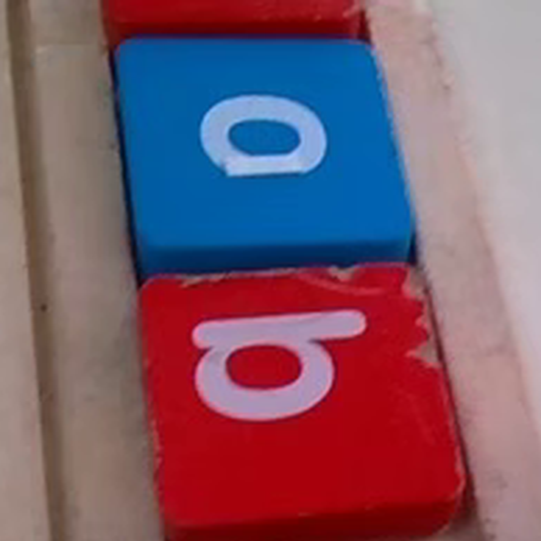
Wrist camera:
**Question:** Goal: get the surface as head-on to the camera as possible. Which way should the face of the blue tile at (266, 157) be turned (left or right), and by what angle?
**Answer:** turn it 2 degrees left

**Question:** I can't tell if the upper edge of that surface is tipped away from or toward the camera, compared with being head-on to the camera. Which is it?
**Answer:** away from the camera

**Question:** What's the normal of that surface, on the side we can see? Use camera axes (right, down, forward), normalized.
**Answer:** (0.02, -0.62, -0.78)

